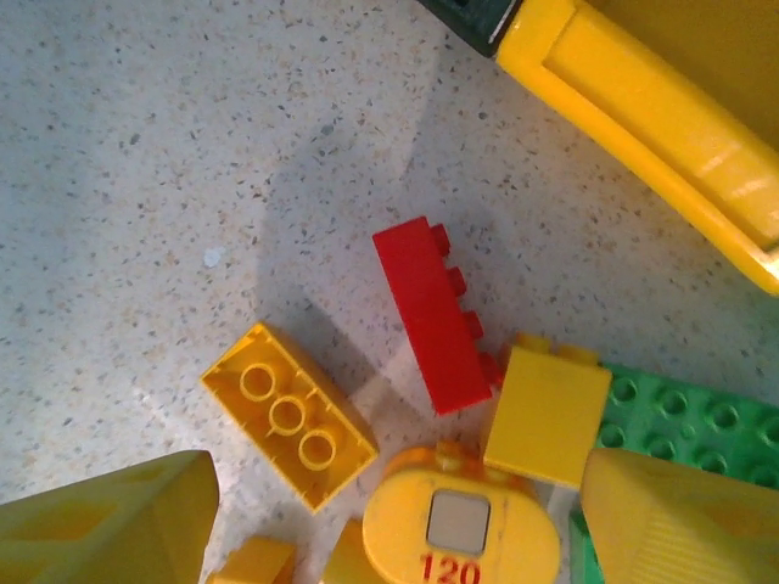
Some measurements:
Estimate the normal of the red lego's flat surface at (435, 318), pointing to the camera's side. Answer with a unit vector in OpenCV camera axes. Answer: (-0.09, -0.07, -0.99)
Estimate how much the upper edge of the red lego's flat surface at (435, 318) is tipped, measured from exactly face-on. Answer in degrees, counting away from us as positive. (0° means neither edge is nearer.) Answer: 1
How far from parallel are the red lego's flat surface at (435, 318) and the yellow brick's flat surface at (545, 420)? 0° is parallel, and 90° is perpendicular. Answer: 2°
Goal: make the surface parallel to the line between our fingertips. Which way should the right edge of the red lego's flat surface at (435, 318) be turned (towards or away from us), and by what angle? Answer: turn it 5° away from us
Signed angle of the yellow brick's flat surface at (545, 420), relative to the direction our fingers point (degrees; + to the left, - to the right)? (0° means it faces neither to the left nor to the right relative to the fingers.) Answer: 8
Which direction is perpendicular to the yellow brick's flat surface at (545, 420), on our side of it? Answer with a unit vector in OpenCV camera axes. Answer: (-0.13, -0.06, -0.99)
